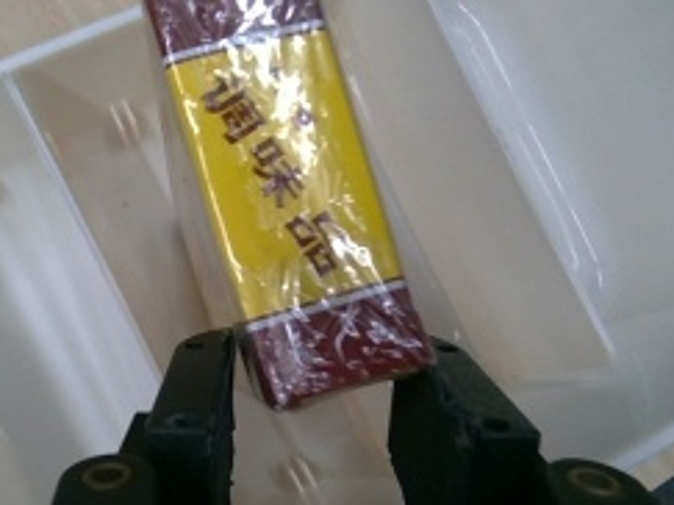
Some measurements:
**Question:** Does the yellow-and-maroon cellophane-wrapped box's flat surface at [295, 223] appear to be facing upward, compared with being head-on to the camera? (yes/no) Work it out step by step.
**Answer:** Normal (right, down, forward): [0.18, -0.17, -0.97]
Result: Yes

